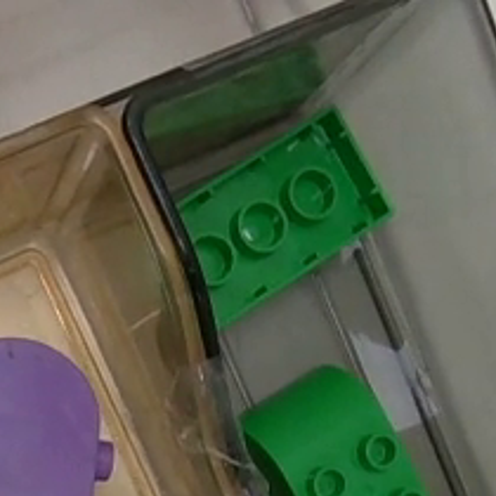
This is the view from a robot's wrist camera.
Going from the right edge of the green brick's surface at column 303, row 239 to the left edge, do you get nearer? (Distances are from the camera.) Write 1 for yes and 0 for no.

1

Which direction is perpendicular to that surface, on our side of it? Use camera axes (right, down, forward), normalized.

(0.33, -0.19, -0.92)

